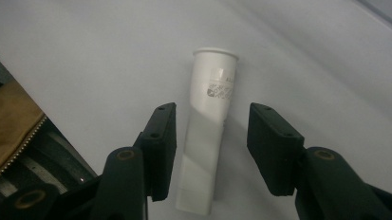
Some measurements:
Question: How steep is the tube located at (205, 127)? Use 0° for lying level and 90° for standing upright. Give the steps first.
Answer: Ends: lower (190, 212); upper (218, 48)
Axis, upper to lower (right, down, forward): (-0.16, 0.99, 0.05)
Up: (-0.15, -0.03, -0.99)
Result: 3°

